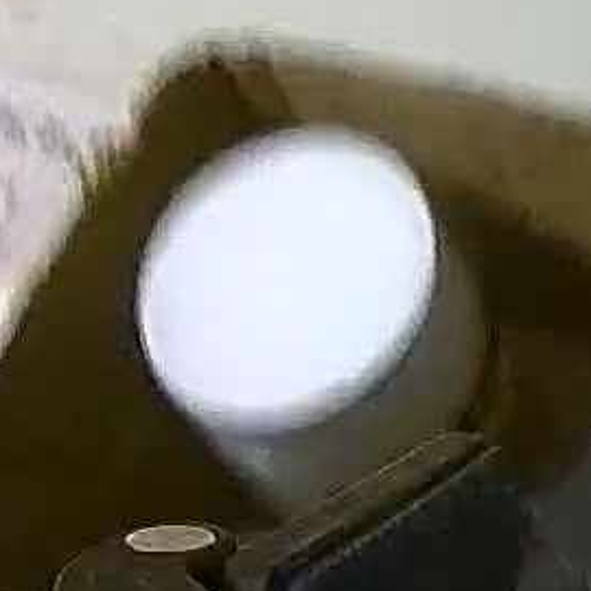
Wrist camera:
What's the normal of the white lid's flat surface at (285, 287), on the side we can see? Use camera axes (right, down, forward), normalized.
(-0.38, -0.50, -0.78)
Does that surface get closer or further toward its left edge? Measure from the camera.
further
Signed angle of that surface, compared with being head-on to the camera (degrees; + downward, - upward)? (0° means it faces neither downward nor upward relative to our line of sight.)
-33
